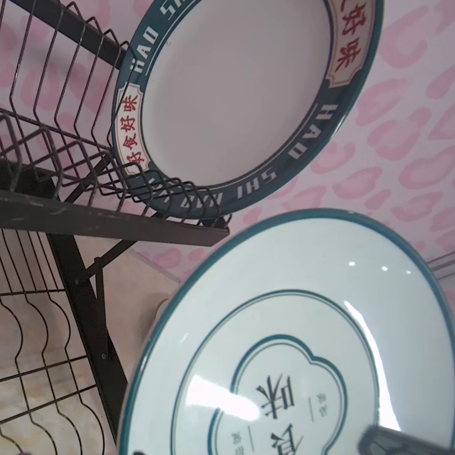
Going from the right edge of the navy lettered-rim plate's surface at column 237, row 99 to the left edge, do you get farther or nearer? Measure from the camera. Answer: Farther
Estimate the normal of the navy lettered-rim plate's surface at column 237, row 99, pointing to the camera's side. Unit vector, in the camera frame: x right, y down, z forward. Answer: [-0.36, -0.04, -0.93]
